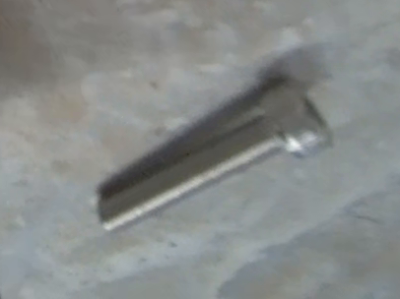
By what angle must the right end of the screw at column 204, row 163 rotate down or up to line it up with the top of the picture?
turn it 27° down
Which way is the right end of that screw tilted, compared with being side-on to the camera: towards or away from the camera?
towards
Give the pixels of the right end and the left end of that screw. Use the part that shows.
column 315, row 107 and column 99, row 217
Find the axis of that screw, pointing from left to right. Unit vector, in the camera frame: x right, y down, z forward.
(0.79, -0.44, -0.43)
